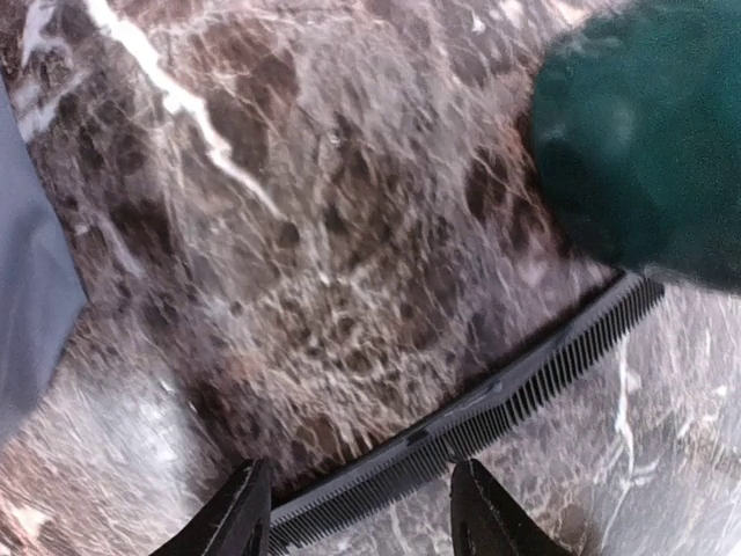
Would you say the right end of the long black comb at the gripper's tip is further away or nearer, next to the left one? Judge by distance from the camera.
further away
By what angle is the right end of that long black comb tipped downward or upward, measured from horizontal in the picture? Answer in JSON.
{"direction": "up", "degrees": 34}
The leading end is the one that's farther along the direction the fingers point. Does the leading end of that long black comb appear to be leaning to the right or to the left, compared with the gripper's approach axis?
right
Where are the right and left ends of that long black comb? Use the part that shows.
x=654, y=276 and x=262, y=538
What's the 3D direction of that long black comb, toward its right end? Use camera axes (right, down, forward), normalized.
x=0.86, y=-0.47, z=0.18
